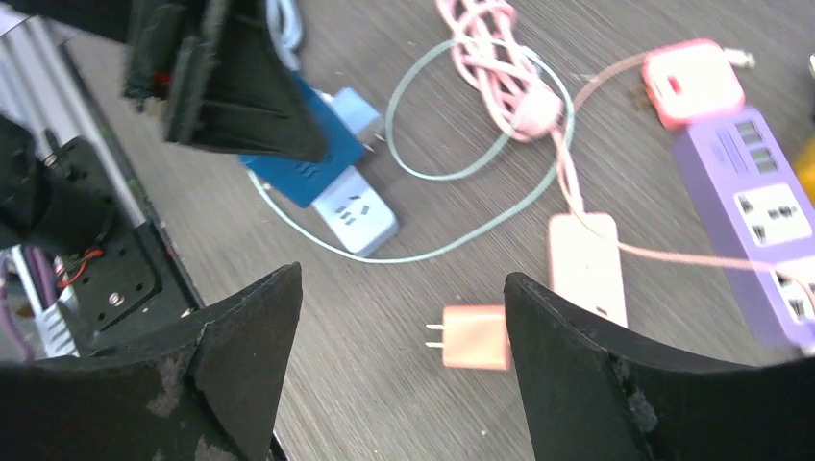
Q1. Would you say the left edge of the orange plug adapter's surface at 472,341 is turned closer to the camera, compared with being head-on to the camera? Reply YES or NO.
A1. NO

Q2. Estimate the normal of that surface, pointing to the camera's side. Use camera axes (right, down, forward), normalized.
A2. [-0.34, -0.28, -0.90]

